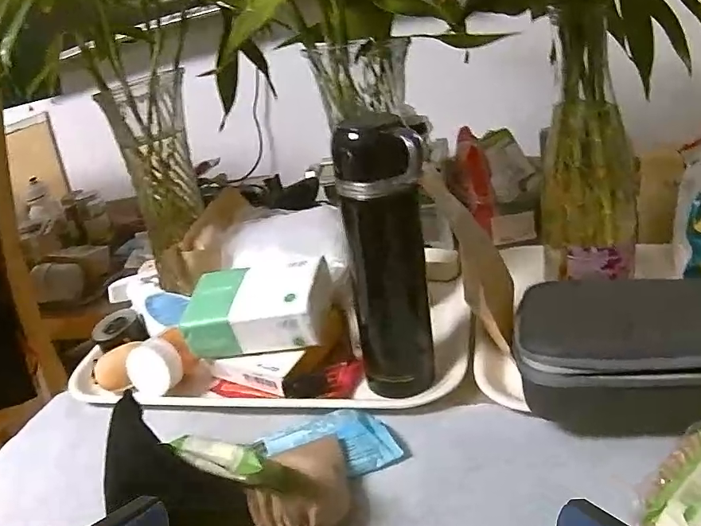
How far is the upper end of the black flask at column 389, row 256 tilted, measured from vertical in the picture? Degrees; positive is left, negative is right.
6
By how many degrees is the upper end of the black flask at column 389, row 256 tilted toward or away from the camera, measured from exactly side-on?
27 degrees toward
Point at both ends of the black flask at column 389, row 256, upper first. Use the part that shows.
column 373, row 115 and column 404, row 398
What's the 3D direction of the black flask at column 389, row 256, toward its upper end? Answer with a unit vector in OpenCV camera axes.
[-0.13, -0.89, -0.43]
